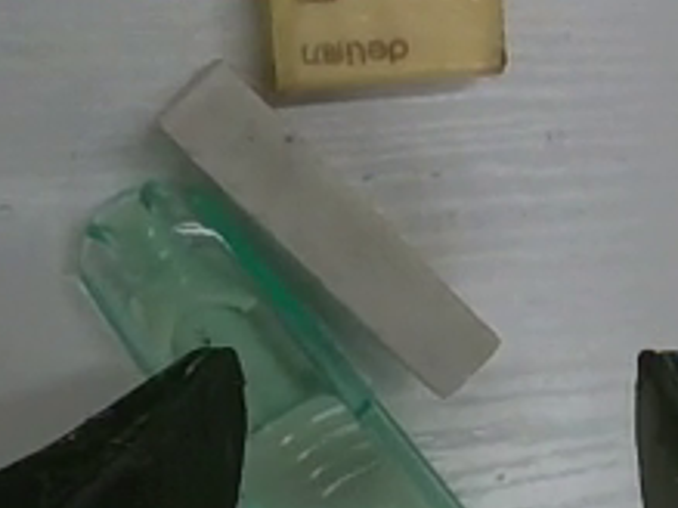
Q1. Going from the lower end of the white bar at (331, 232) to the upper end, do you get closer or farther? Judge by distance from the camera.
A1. Closer

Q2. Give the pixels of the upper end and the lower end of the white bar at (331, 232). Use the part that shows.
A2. (185, 86) and (473, 374)

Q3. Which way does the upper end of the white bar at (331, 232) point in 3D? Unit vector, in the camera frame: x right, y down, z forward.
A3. (-0.69, -0.69, -0.22)

